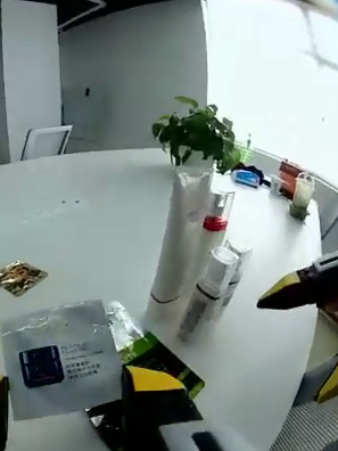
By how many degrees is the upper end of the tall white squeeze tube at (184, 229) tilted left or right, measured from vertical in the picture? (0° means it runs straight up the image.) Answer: 10° right
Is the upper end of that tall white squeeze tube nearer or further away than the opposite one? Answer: Nearer
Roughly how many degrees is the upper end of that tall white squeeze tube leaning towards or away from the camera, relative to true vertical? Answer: 2° away from the camera
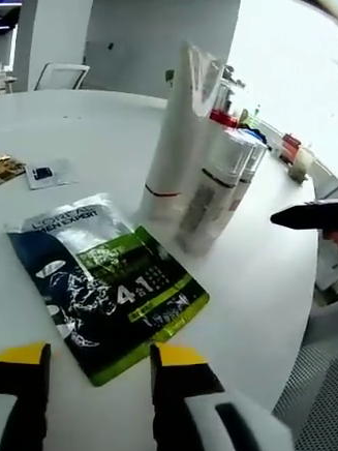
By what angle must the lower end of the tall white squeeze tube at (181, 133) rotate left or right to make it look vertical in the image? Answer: Turn it 15° right
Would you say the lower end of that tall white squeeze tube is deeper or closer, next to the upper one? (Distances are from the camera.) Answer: Deeper
